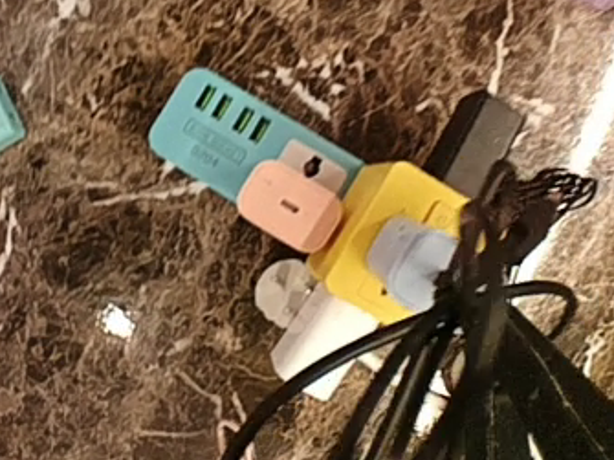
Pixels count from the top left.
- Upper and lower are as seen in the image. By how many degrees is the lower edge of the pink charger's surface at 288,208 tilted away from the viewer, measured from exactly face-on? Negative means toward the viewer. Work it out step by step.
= Normal (right, down, forward): x=0.04, y=0.08, z=-1.00
Result: 3
